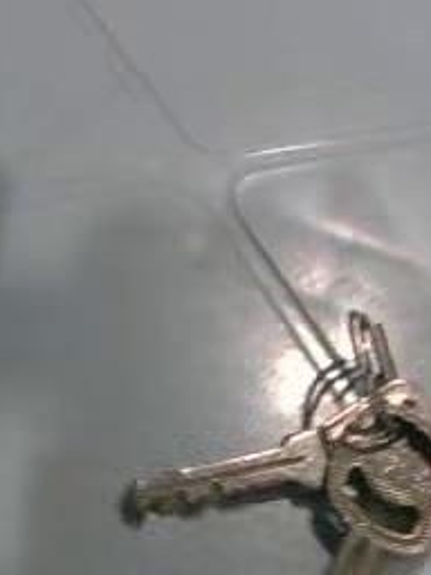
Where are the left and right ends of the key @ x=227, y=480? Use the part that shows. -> x=124, y=505 and x=330, y=455
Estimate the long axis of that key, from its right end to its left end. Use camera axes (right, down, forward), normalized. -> (-0.94, 0.19, -0.29)
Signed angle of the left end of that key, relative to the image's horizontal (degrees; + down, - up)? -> 14
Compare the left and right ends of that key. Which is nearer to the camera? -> left
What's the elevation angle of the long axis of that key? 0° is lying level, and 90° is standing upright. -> 3 degrees
